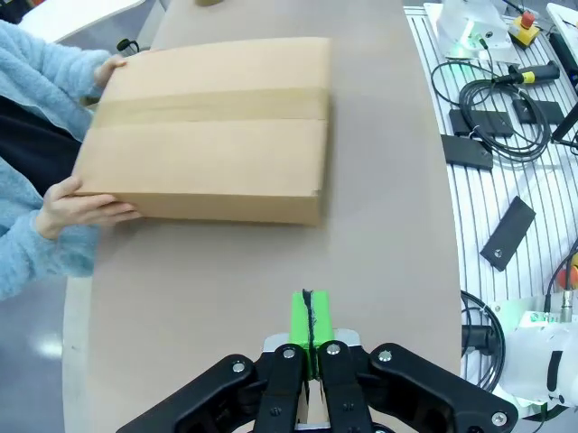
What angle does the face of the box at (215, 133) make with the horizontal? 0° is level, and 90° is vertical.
3 degrees
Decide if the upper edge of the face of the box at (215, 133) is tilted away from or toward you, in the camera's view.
away from me
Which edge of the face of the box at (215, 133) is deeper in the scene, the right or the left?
the left edge
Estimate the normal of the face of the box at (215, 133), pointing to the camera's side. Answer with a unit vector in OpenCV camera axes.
x=-0.12, y=-0.31, z=-0.94
